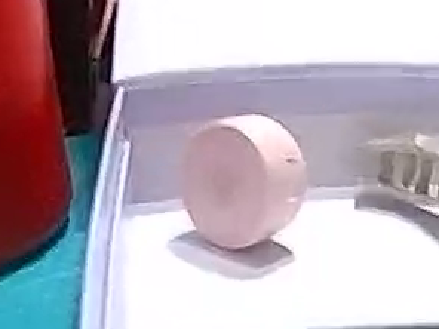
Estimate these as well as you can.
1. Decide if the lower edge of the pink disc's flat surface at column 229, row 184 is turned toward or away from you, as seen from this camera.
Away from me
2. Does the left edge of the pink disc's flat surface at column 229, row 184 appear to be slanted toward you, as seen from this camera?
No
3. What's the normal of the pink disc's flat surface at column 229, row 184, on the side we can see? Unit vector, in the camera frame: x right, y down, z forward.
(-0.70, 0.18, -0.69)
